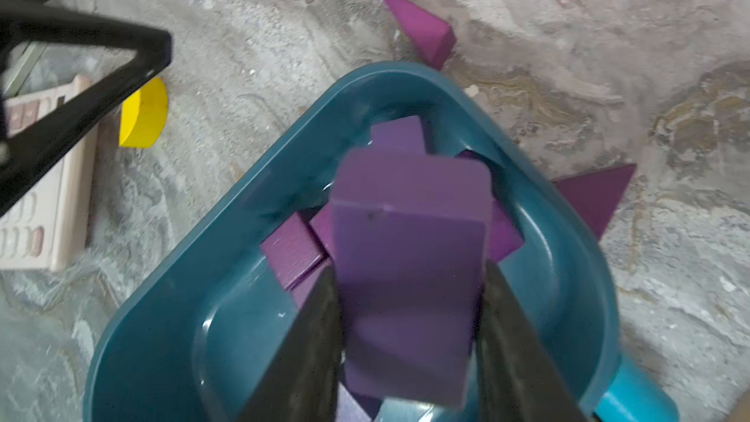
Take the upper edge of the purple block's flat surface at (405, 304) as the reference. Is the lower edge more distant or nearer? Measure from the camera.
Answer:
More distant
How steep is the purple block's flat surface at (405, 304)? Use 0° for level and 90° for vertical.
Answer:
39 degrees
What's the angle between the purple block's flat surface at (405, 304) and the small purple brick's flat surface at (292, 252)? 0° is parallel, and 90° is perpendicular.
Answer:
38 degrees
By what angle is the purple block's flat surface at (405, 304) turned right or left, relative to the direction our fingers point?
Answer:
5 degrees left
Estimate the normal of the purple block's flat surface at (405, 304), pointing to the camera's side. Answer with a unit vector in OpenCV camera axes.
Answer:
x=-0.16, y=0.68, z=-0.71
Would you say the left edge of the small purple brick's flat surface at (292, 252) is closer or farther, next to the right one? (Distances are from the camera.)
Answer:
Farther
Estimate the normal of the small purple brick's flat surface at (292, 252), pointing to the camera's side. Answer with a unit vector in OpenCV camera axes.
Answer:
x=-0.33, y=0.09, z=-0.94
